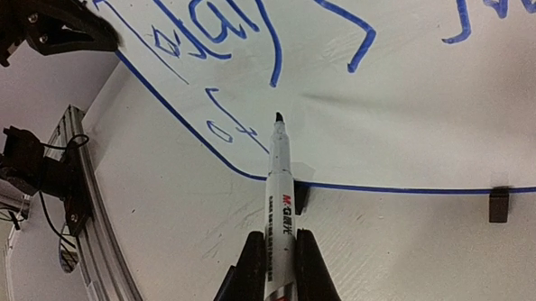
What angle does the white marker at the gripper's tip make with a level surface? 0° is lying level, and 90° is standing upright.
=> 18°.
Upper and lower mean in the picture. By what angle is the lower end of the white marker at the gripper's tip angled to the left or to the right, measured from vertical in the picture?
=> 0°.
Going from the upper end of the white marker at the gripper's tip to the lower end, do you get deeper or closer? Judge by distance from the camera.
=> Closer.
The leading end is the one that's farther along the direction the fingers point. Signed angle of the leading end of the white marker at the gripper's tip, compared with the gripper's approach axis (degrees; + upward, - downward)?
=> 10
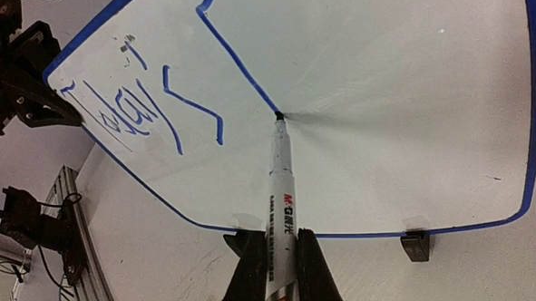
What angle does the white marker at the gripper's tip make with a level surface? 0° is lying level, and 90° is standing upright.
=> 20°.
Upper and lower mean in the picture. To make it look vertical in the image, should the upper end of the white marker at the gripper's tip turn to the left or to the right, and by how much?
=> 0°.
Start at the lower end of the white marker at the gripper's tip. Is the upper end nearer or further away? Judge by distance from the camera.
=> Further away.
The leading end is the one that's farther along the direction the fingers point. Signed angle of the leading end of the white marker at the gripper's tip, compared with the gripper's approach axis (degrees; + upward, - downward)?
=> 2
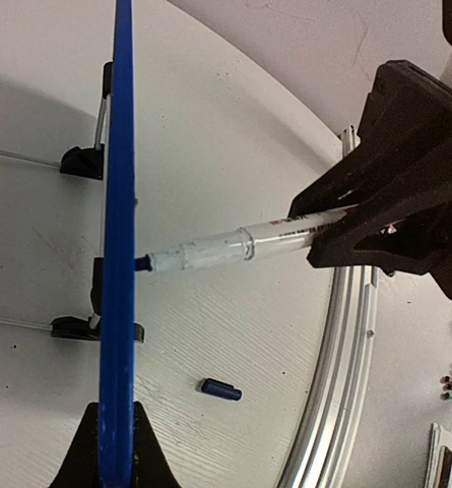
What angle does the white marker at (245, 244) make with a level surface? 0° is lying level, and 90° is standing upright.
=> 15°.
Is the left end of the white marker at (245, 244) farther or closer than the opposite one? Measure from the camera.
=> Closer.
